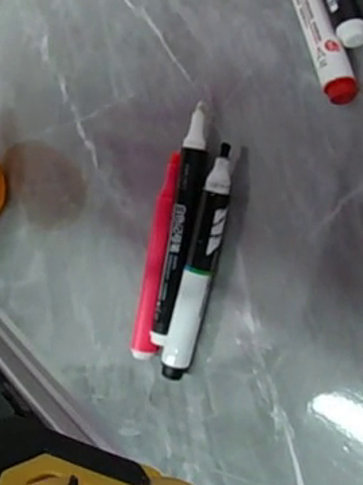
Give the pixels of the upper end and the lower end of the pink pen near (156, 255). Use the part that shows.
(174, 152) and (136, 358)
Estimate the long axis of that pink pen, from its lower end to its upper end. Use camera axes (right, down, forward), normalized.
[0.18, -0.98, -0.10]
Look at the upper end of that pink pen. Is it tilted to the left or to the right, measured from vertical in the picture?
right
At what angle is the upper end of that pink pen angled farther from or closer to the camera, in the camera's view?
8° closer
